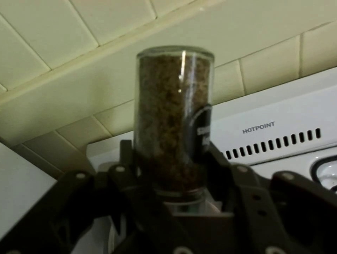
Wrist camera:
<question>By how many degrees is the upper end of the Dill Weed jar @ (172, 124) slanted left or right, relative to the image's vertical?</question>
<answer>2 degrees right</answer>
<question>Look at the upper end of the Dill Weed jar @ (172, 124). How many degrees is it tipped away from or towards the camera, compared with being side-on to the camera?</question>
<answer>5 degrees towards</answer>
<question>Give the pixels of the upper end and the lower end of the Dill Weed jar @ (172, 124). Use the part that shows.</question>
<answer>(175, 45) and (169, 201)</answer>
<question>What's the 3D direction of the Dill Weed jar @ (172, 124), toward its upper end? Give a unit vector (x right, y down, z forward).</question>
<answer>[0.04, -1.00, -0.09]</answer>
